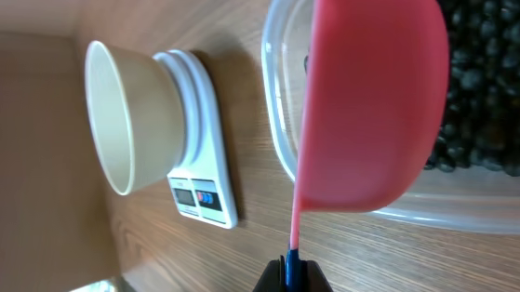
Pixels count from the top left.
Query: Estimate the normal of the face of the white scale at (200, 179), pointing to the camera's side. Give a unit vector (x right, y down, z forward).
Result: x=-0.77, y=0.25, z=-0.59
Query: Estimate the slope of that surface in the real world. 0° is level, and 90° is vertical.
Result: 6 degrees.
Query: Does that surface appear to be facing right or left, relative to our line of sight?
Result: Left.
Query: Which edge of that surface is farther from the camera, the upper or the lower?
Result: Lower.
